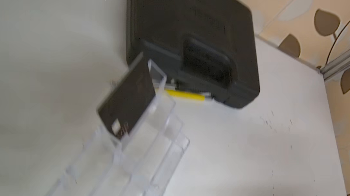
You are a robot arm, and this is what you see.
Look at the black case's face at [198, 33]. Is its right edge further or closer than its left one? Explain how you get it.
Normal (right, down, forward): (0.41, -0.46, -0.79)
Result: further
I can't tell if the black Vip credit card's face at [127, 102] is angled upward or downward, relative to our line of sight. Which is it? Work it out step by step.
Normal (right, down, forward): (0.87, 0.17, -0.46)
Result: down
